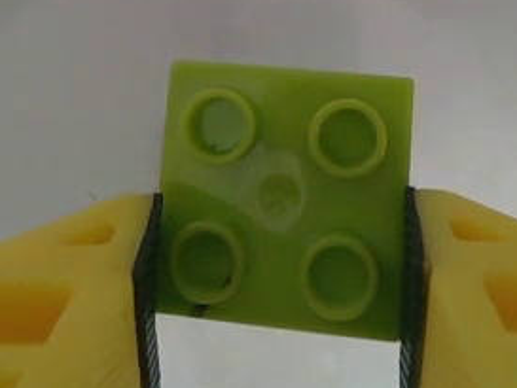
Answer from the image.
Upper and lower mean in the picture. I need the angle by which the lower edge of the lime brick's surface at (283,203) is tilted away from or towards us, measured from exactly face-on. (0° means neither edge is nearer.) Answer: away by 5°
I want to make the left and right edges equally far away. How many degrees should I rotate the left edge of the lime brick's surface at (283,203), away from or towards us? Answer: turn it towards us by 4°
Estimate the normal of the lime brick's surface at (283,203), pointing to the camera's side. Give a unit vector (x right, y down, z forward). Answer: (-0.09, 0.07, -0.99)
